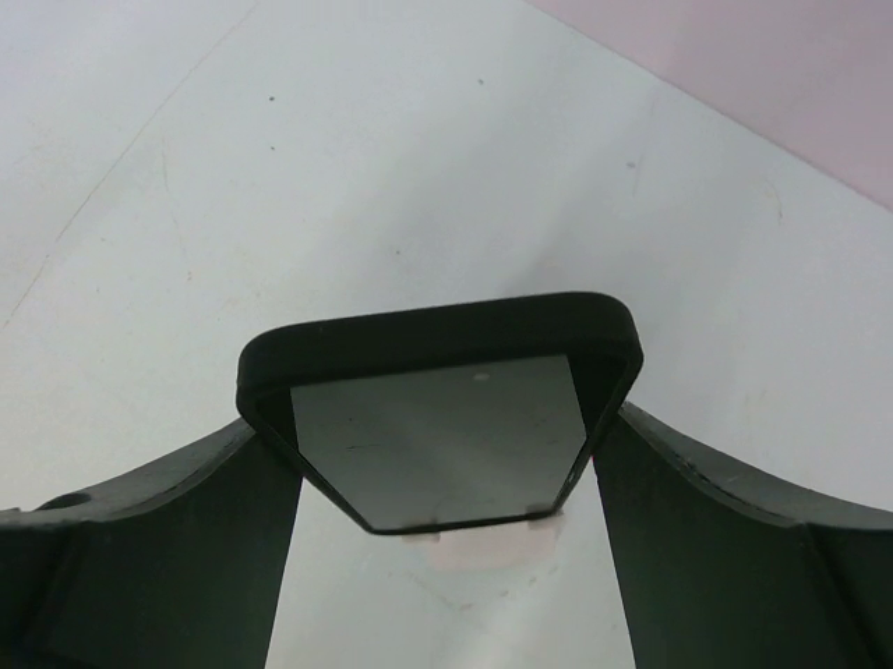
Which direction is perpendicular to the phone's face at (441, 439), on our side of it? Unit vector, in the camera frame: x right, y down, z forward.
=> (0.09, 0.87, -0.48)
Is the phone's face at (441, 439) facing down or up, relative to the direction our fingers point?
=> down
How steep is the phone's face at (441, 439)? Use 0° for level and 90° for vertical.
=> 73°
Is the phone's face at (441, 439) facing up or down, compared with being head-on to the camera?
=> down
